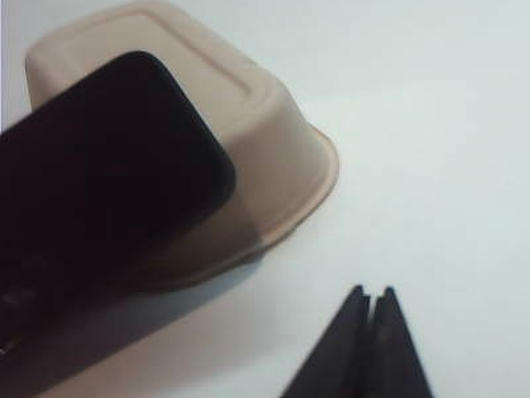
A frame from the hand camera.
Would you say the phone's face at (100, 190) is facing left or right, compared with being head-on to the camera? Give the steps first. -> Normal (right, down, forward): [-0.32, -0.25, -0.91]
Result: left
